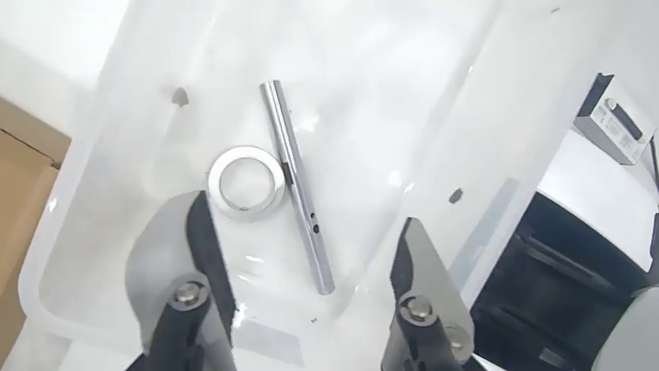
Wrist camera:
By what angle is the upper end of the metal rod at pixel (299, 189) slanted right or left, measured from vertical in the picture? left by 16°
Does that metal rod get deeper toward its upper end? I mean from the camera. no
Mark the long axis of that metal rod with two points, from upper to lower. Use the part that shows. (268, 81) and (327, 294)
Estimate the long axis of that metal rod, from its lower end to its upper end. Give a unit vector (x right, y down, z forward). x=-0.25, y=-0.95, z=-0.17
